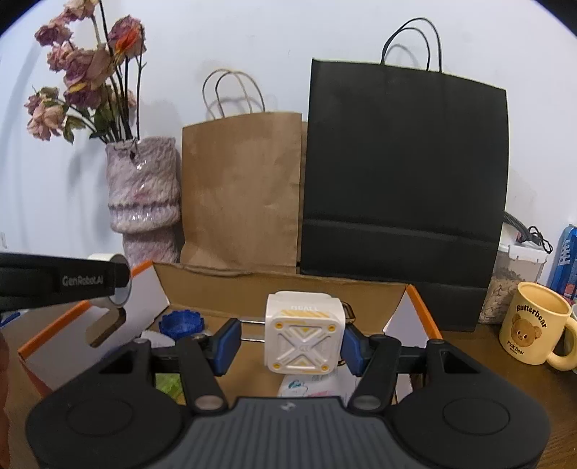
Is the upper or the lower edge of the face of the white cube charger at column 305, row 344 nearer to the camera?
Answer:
Upper.
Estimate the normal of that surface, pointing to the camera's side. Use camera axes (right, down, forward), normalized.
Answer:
[-0.02, 0.18, -0.98]
